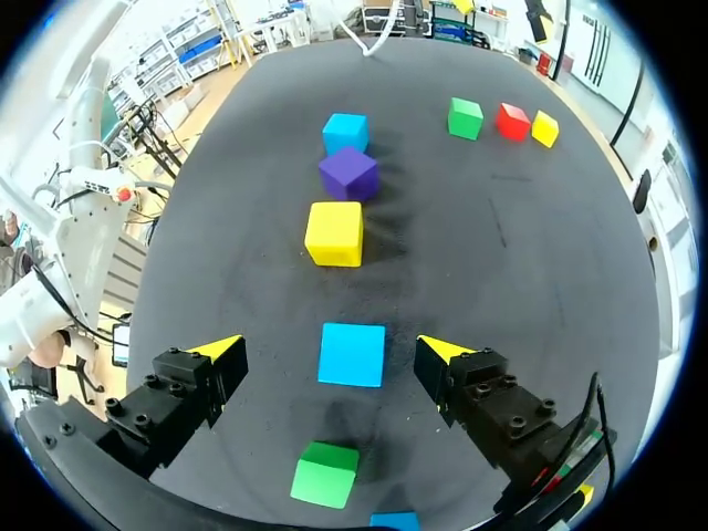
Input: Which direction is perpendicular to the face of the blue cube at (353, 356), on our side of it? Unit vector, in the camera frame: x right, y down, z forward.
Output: (-0.09, -0.35, -0.93)
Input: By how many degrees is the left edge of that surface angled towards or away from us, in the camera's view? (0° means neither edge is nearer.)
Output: away by 5°
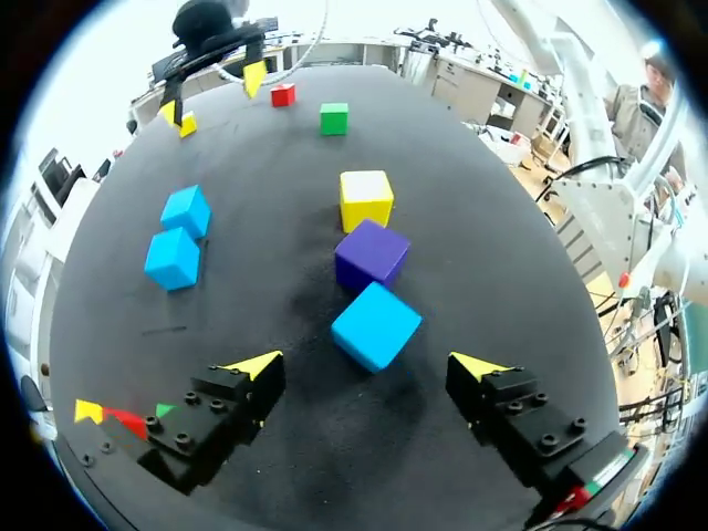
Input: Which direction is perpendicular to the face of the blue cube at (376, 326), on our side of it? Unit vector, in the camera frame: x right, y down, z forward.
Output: (0.03, -0.49, -0.87)
